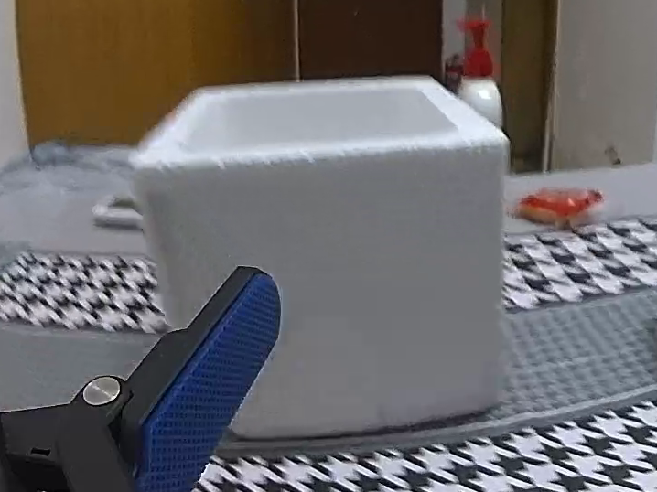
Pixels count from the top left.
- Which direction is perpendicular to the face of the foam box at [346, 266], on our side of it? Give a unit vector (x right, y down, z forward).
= x=0.04, y=0.43, z=-0.90
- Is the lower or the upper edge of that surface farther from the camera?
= the lower edge
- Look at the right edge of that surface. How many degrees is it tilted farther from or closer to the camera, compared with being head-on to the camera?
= 5 degrees farther from the camera
